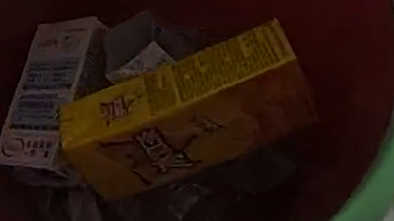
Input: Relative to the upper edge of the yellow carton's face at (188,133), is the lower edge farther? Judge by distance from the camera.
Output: Yes.
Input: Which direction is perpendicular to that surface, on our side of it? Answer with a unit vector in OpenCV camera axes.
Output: x=0.29, y=0.74, z=-0.60
